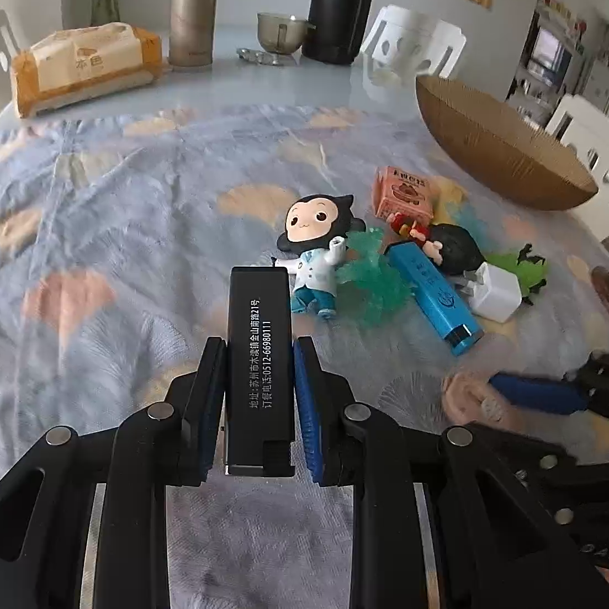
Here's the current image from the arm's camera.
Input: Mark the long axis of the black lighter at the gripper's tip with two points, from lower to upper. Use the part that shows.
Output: <260, 477> and <260, 266>
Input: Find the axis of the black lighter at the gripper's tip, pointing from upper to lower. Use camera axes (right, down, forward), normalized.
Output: (0.08, 0.85, -0.52)
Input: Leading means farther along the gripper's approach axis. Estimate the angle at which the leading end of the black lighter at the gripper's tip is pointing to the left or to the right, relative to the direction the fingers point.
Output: right by 1 degree
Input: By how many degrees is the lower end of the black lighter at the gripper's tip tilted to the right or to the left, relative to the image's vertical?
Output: 0 degrees
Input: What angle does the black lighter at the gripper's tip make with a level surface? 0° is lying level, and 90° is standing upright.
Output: 4 degrees
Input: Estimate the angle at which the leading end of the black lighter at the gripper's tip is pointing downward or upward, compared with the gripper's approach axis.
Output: up by 36 degrees
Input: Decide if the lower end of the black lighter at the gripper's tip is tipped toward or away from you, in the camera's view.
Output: toward
